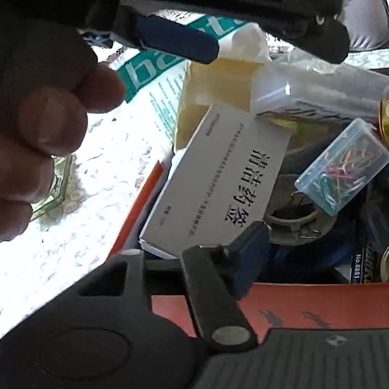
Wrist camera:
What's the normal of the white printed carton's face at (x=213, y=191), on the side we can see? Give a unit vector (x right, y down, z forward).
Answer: (0.03, -0.44, -0.90)
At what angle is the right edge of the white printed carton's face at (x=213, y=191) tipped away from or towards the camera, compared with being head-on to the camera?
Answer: away by 5°
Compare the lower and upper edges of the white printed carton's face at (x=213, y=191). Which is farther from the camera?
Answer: upper
